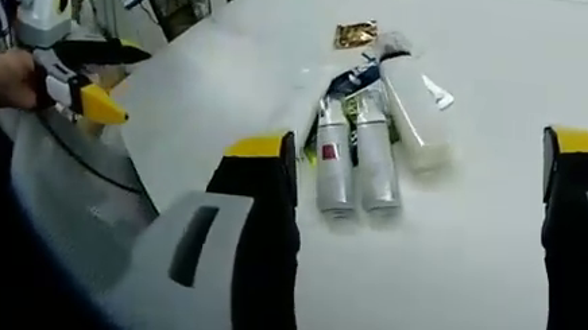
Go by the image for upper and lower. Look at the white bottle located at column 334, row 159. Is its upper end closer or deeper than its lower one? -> deeper
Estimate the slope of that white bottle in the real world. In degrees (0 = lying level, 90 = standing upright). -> 1 deg
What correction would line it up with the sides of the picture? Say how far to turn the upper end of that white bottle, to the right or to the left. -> turn it to the right by 2 deg
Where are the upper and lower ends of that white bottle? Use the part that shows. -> column 333, row 100 and column 338, row 217
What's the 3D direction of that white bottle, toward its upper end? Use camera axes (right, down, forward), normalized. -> x=0.09, y=-0.87, z=0.49
